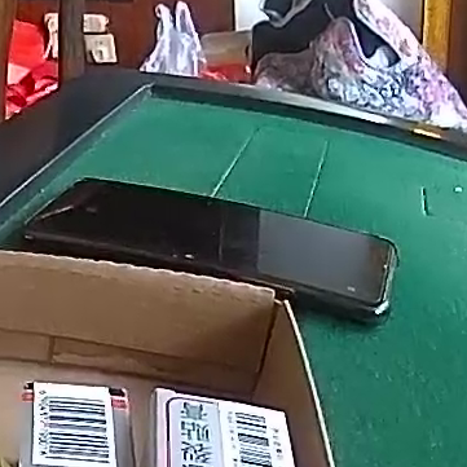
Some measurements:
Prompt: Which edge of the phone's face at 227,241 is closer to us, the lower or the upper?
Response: the lower edge

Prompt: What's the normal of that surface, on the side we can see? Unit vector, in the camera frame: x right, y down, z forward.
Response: x=0.09, y=-0.90, z=-0.42

